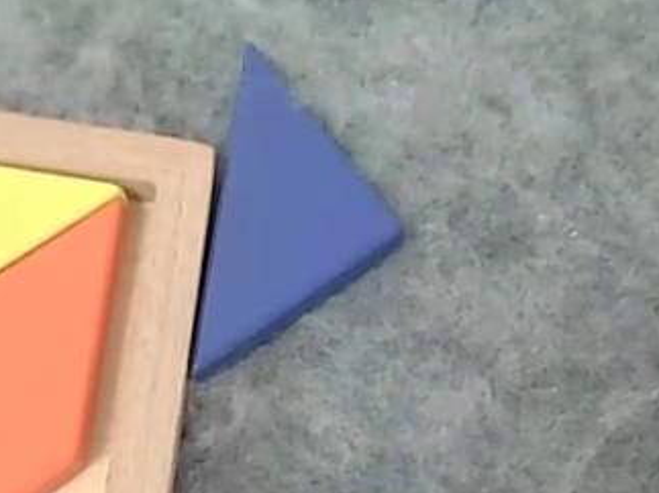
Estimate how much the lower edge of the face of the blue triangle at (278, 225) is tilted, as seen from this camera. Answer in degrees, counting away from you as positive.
-26

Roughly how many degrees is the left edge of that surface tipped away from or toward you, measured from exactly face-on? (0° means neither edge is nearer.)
toward by 2 degrees

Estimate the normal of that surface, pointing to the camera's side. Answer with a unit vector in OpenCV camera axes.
[0.07, -0.41, -0.91]

